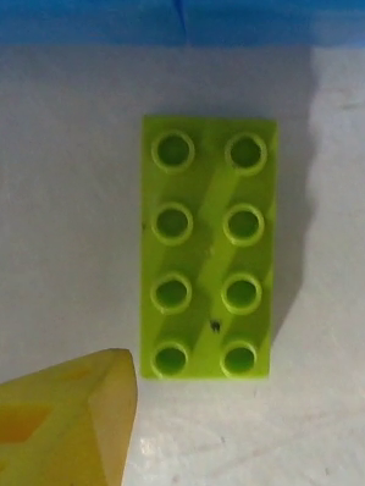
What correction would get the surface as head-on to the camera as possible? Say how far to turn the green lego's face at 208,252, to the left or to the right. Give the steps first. Normal (right, down, forward): [-0.07, 0.21, -0.97]
Result: turn it 1° to the right
